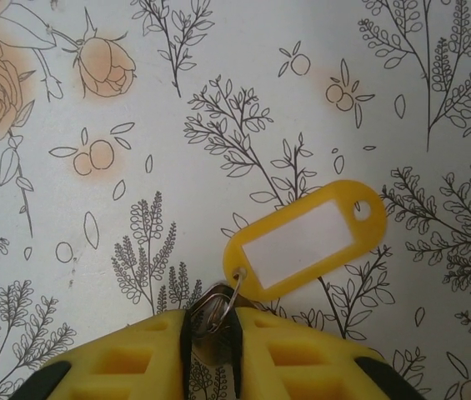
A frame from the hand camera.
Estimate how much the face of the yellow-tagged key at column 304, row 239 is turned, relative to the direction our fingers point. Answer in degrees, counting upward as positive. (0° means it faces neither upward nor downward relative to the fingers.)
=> 24
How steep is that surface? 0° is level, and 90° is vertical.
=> 1°
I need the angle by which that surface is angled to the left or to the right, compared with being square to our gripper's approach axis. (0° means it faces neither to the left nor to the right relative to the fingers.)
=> 4° left
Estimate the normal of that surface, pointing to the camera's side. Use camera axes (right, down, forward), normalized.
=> (0.03, 0.02, -1.00)
